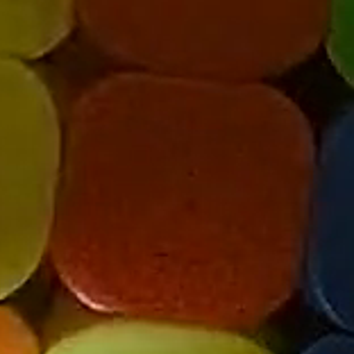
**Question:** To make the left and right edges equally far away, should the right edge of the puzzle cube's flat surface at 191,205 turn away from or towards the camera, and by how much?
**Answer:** turn it towards the camera by 4°

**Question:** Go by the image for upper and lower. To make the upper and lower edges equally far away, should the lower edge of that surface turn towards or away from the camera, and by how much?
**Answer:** turn it towards the camera by 8°

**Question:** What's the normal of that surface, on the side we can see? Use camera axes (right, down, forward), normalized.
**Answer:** [0.06, 0.11, -0.99]

